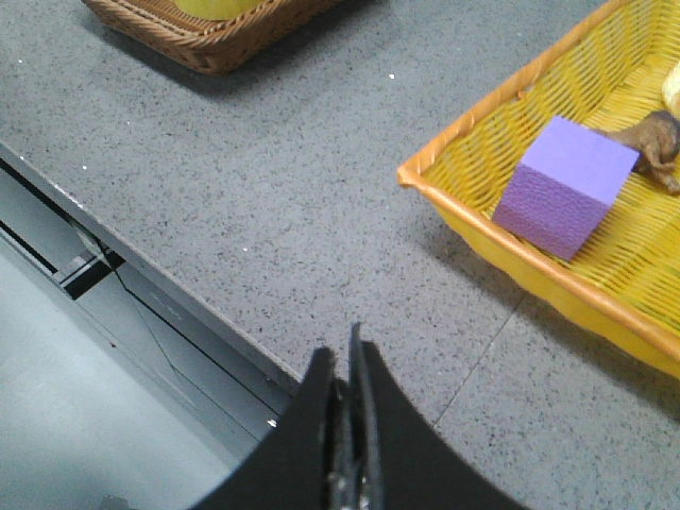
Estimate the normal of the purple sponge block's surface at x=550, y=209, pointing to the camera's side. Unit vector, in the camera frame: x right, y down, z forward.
x=-0.60, y=0.62, z=-0.50
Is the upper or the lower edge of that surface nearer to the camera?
Upper
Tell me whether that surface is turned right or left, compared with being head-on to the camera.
Left
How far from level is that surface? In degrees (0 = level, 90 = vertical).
88°
